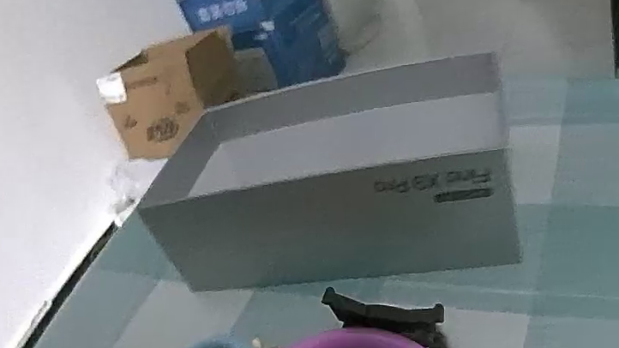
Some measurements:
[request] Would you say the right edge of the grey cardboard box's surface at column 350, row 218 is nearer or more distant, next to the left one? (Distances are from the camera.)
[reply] Nearer
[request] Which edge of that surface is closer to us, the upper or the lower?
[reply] Upper
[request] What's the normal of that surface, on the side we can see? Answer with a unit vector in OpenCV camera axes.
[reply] [-0.23, 0.59, -0.77]
